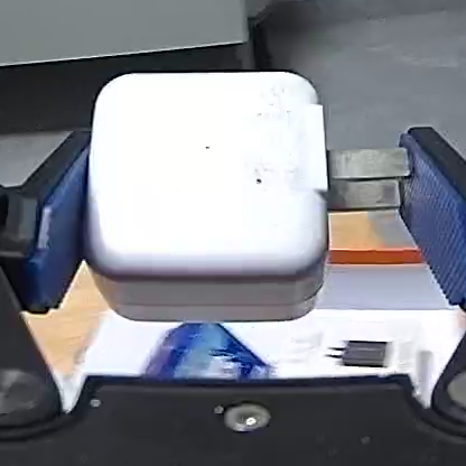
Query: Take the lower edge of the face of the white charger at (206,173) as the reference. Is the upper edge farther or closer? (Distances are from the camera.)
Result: farther
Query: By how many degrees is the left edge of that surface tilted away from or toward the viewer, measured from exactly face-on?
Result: 2 degrees away
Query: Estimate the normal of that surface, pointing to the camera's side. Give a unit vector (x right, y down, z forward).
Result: [-0.01, -0.43, -0.90]
